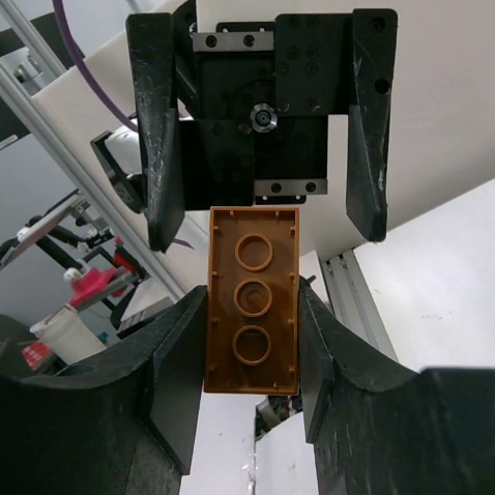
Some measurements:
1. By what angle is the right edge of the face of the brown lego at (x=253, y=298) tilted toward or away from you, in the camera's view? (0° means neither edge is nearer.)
Toward by 3 deg.
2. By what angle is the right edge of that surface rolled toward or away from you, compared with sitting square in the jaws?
Toward by 1 deg.
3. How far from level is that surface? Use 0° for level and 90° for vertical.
55 deg.
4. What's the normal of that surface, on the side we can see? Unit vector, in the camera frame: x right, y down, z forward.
(-0.07, -0.25, -0.97)
